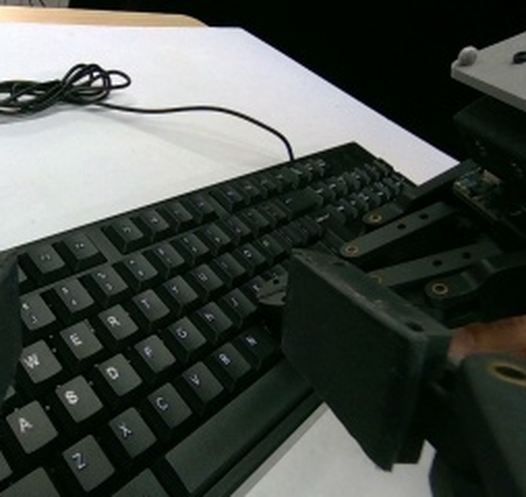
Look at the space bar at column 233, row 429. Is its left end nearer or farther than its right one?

Nearer

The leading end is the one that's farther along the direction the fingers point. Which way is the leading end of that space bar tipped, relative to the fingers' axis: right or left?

Right

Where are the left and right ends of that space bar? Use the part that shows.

column 167, row 486 and column 298, row 373

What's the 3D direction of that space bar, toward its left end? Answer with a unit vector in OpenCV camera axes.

[-0.53, 0.28, -0.80]

